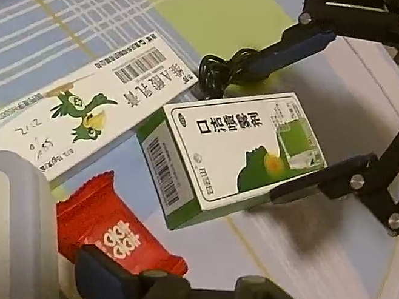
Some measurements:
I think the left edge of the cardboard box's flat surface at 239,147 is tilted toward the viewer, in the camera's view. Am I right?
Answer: Yes.
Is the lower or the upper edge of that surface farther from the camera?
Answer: Upper.
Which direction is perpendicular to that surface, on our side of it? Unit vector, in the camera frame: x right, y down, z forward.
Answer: (0.55, -0.43, -0.71)
